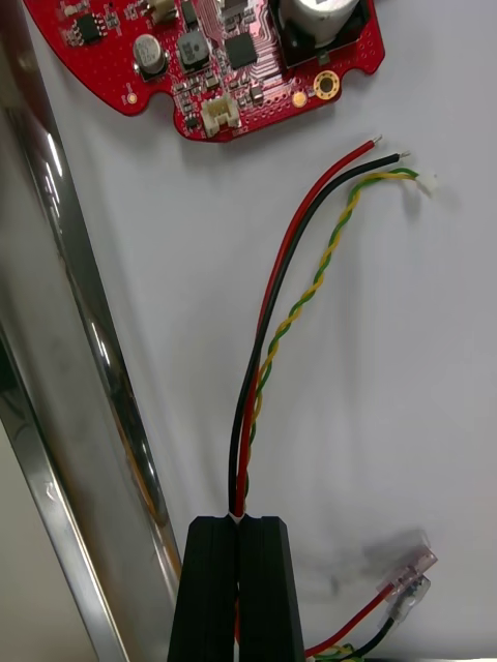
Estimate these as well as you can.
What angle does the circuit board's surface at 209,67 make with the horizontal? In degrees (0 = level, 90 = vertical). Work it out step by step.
Normal (right, down, forward): [0.02, 0.27, -0.96]
Up: [-0.13, 0.29, -0.95]
Result: 9°
